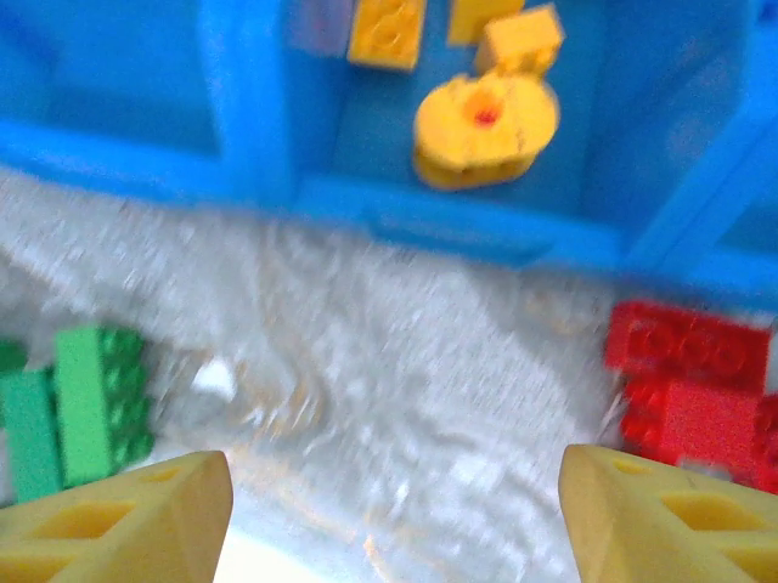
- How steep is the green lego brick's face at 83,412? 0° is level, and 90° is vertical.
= 1 degree
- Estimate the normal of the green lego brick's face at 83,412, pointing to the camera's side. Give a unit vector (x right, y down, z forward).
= (0.00, -0.12, -0.99)
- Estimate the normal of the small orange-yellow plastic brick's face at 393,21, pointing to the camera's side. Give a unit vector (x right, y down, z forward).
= (0.04, -0.07, -1.00)
